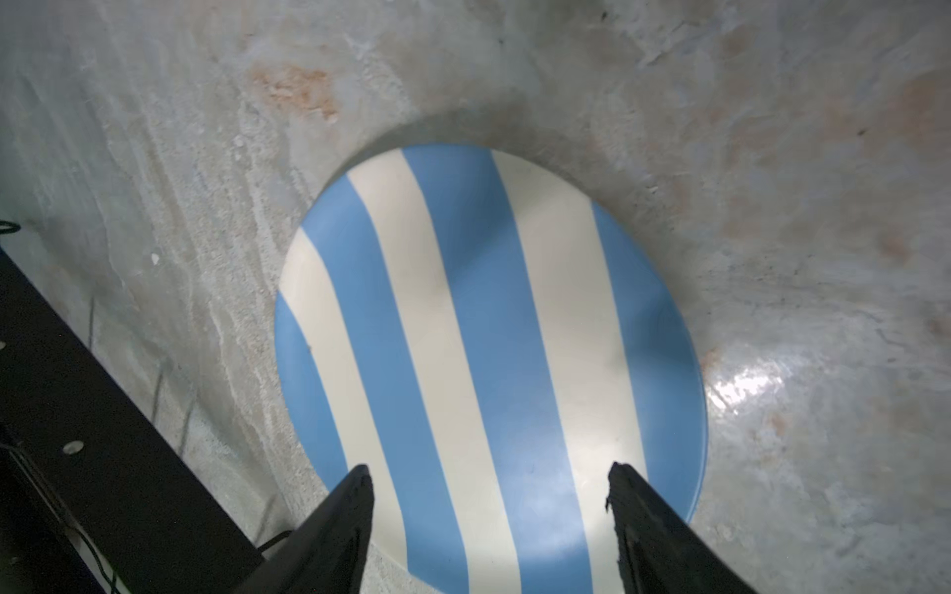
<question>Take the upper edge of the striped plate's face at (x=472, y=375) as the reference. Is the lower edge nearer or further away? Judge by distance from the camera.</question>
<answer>further away</answer>
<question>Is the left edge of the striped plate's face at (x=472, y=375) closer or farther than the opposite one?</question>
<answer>farther</answer>
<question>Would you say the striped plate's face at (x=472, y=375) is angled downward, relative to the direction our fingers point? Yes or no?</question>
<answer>no</answer>
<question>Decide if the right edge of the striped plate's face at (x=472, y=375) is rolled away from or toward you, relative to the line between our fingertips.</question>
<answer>toward</answer>
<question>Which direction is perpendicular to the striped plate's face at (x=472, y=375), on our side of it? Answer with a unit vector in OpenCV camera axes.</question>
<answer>(-0.38, 0.23, -0.90)</answer>
